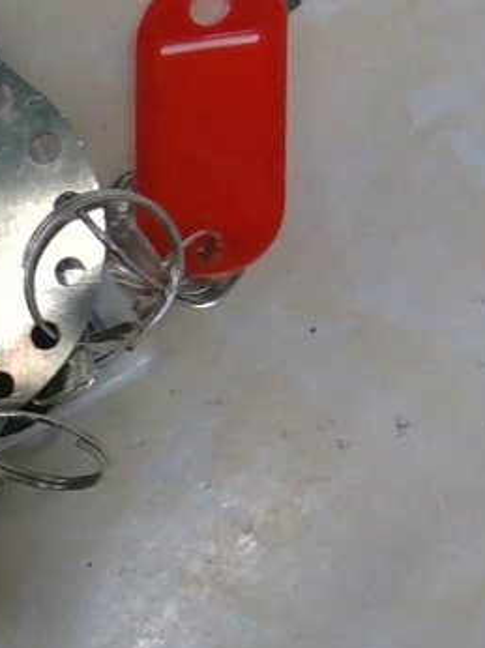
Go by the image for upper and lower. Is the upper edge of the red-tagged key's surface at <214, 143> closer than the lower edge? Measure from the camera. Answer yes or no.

no

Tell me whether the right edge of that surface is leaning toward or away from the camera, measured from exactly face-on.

away

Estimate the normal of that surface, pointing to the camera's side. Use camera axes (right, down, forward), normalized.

[0.20, -0.08, -0.98]

